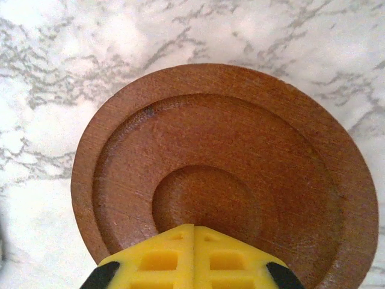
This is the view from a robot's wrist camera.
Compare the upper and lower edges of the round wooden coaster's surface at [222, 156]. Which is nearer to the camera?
the upper edge
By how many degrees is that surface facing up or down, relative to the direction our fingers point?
up by 7°
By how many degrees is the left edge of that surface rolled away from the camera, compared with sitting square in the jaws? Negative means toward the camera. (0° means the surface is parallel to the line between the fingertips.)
12
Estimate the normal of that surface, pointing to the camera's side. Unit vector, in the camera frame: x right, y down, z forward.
(-0.22, 0.29, -0.93)
